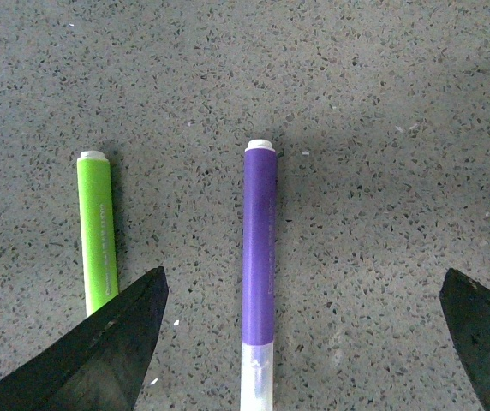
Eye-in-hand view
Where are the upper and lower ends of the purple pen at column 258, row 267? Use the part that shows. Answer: column 262, row 139 and column 254, row 410
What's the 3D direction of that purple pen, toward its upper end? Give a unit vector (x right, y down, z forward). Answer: [0.04, -0.99, 0.11]
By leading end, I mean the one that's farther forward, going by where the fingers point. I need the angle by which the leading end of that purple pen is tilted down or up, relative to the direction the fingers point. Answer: 55 degrees up
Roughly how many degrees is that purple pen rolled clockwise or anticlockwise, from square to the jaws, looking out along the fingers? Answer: 1 degree clockwise
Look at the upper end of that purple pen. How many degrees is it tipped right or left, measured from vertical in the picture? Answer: 2 degrees right
